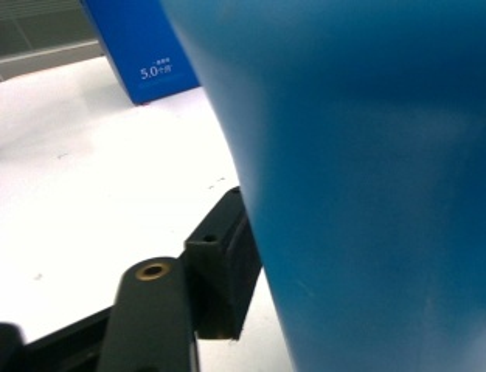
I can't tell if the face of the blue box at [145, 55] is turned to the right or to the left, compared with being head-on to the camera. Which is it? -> right
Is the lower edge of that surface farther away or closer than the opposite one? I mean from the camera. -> farther away
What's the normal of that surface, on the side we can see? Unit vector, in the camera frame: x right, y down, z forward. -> [0.44, 0.46, -0.77]
